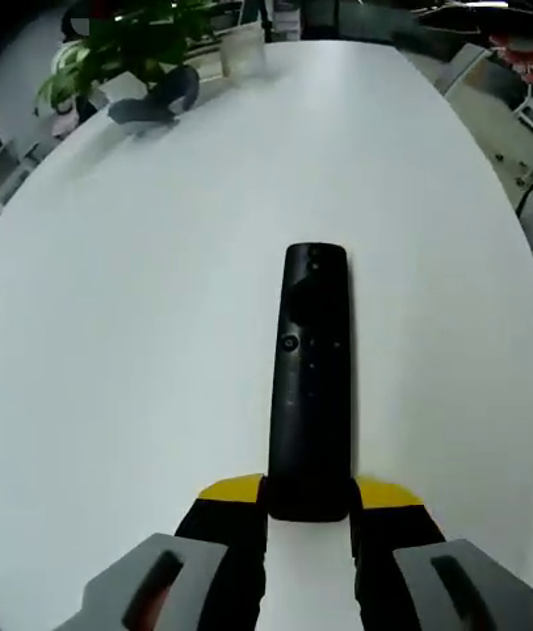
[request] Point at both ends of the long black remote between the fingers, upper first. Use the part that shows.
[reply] [315, 243] and [308, 521]
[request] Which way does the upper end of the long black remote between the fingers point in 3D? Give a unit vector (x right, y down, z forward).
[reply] x=0.09, y=-0.91, z=0.41
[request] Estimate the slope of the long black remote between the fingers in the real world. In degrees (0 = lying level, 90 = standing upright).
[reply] 1°
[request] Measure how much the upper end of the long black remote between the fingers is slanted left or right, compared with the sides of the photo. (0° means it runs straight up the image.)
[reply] 1° right
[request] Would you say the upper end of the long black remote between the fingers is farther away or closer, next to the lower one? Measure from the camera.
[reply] farther away
